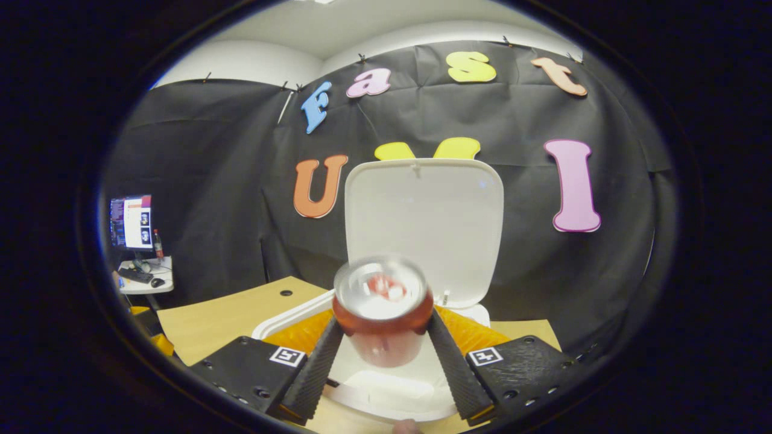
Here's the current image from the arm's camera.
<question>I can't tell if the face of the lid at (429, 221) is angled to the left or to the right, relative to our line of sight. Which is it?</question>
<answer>to the left</answer>
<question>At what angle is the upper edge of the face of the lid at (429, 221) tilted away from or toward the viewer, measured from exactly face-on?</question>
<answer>toward the viewer by 6°</answer>
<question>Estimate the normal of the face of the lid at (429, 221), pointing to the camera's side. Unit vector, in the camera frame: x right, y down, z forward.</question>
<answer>(-0.41, 0.08, -0.91)</answer>
